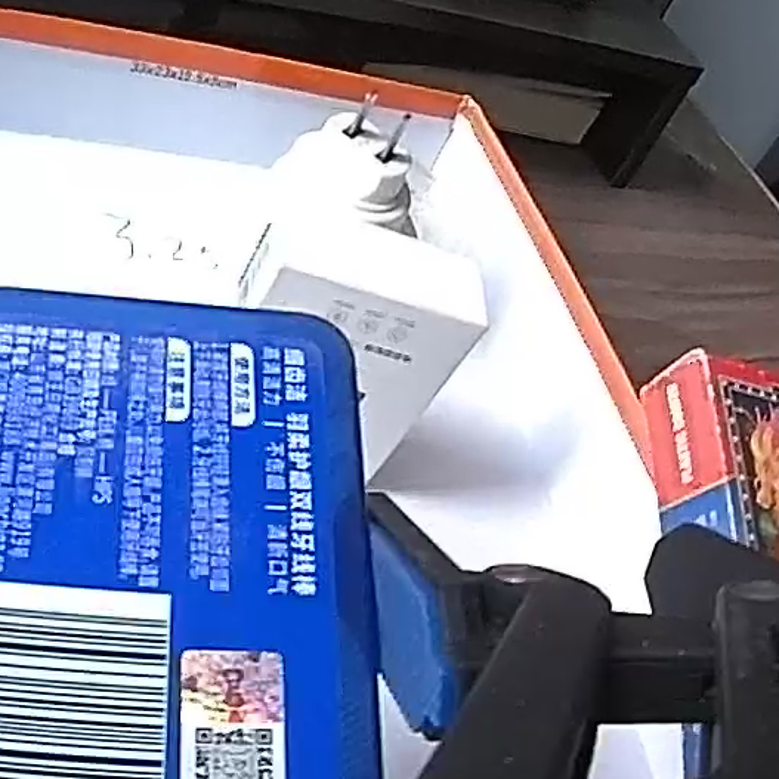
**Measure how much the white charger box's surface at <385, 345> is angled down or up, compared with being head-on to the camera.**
down by 44 deg

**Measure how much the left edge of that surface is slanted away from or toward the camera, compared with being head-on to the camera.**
toward the camera by 7 deg

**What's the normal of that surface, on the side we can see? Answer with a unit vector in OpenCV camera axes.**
x=0.08, y=0.72, z=-0.69

